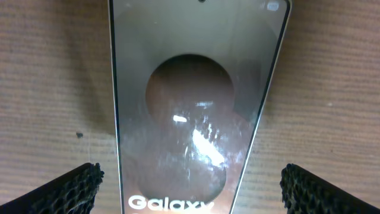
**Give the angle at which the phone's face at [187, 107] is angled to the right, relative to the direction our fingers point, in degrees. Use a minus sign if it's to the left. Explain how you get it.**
Normal (right, down, forward): [0.04, 0.40, -0.92]
Fingers: [0.01, -0.44, 0.90]
Result: 3

